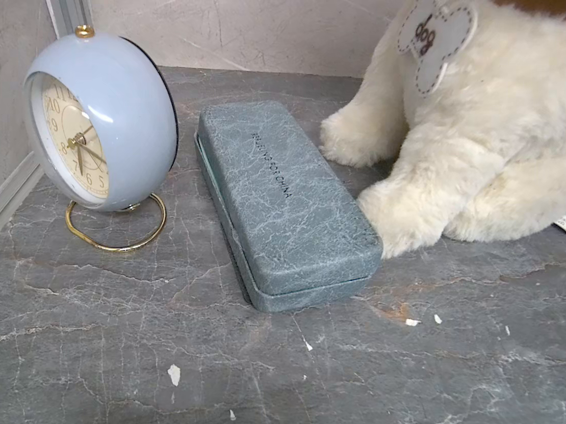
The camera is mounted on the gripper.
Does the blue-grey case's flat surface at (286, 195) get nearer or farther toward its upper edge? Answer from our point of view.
farther

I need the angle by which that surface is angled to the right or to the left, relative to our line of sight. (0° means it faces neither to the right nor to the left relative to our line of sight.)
11° to the right

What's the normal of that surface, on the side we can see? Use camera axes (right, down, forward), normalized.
[0.12, -0.74, -0.66]

